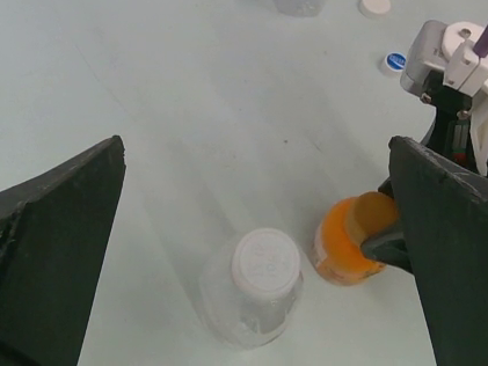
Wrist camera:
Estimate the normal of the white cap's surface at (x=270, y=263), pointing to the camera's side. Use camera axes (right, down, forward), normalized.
(0.33, -0.46, -0.82)
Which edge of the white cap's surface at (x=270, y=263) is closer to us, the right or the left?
left
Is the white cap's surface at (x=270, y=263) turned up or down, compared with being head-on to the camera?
up
